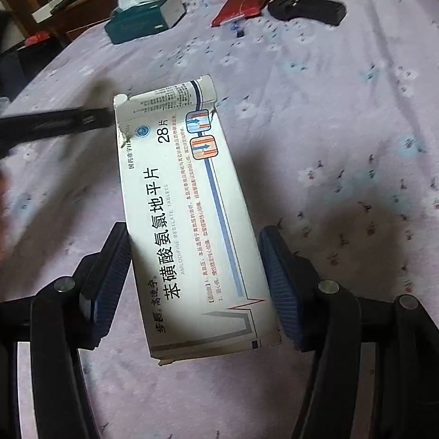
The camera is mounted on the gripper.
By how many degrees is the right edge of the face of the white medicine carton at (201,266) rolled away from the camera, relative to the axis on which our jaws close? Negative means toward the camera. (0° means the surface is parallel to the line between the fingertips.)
-4
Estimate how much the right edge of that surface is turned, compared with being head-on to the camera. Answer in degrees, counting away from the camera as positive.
-3
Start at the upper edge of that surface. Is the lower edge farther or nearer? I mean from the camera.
Nearer.
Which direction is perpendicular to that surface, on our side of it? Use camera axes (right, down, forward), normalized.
[0.01, -0.31, -0.95]
